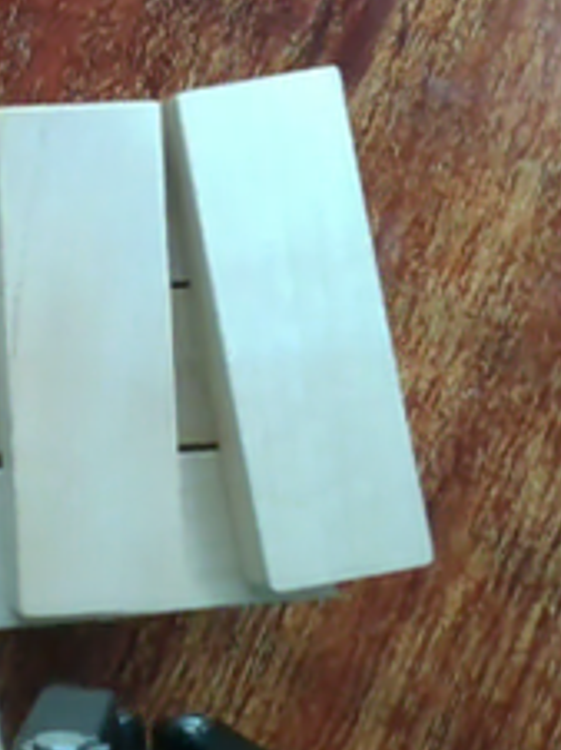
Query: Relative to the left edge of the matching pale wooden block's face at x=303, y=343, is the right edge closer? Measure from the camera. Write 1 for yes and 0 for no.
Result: 0
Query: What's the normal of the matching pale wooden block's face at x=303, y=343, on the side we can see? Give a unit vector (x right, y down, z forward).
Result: (0.26, 0.01, -0.97)
